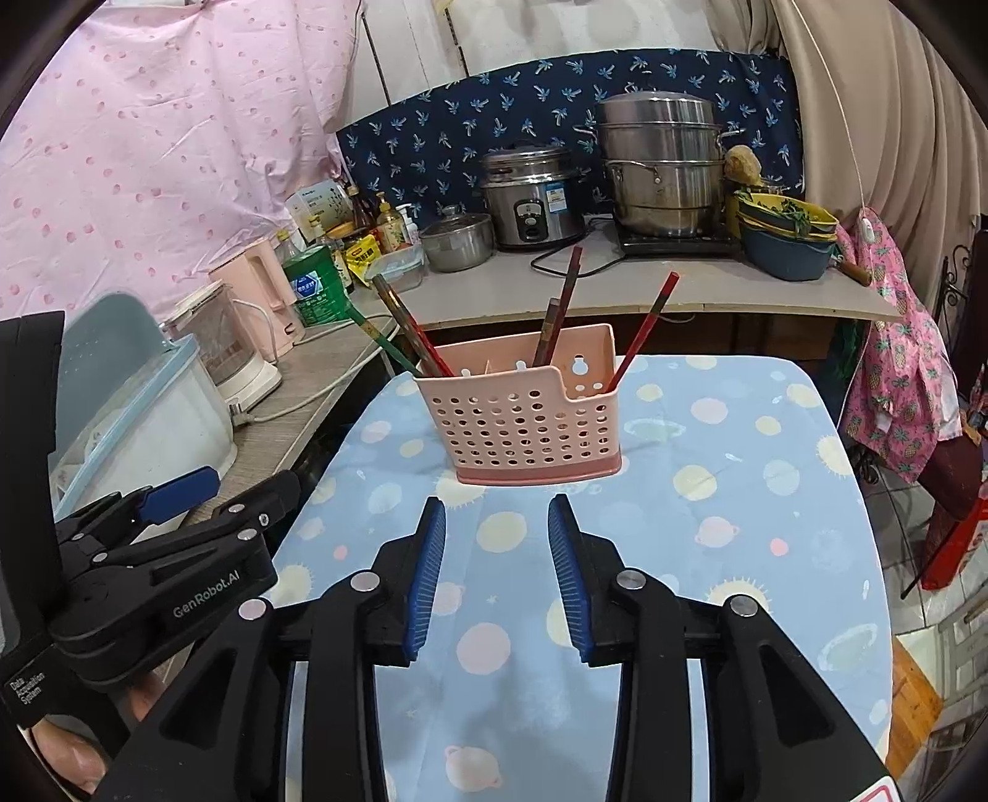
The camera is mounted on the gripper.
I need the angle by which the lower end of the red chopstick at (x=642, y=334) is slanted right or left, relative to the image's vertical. Left by 30°.
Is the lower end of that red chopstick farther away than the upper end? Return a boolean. True
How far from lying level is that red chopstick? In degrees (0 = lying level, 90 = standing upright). 60°.
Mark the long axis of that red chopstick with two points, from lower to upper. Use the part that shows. (x=606, y=394) and (x=676, y=272)
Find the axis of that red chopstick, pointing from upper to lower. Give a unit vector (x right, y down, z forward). (-0.27, 0.71, 0.65)
